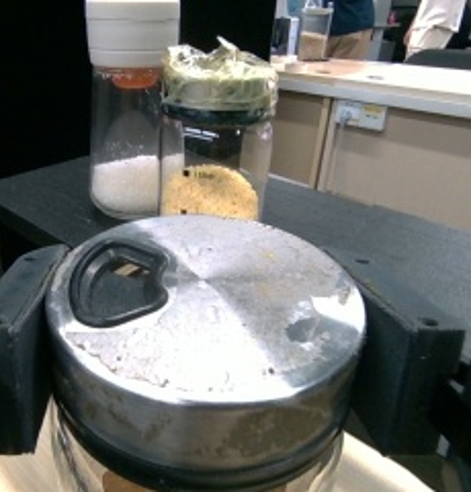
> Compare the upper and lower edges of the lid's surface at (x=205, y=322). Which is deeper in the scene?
Upper.
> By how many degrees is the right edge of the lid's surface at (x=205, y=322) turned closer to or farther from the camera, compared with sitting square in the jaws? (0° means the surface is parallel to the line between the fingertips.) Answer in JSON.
{"direction": "none", "degrees": 0}
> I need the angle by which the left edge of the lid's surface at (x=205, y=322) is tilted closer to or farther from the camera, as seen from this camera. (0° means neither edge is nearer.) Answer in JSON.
{"direction": "closer", "degrees": 6}
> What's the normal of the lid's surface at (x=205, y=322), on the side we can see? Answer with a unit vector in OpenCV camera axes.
(0.11, -0.81, -0.58)
